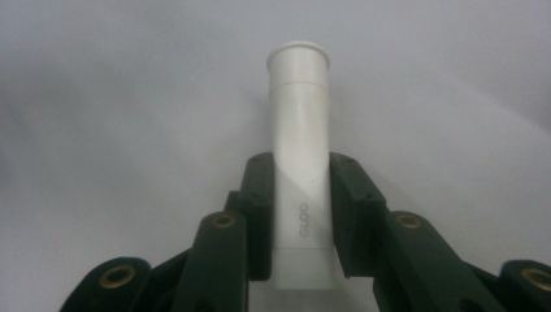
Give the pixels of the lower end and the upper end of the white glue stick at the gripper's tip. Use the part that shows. (307, 289) and (294, 42)
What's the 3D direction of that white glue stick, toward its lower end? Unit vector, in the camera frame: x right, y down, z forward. [0.04, 0.99, -0.17]
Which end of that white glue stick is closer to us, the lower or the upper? lower
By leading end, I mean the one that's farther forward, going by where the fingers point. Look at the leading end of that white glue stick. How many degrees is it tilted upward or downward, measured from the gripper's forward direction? up by 62 degrees
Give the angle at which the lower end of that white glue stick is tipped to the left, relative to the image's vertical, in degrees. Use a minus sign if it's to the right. -3
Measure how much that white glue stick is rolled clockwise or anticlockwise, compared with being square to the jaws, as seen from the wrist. anticlockwise by 3 degrees
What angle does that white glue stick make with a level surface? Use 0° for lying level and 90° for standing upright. 15 degrees
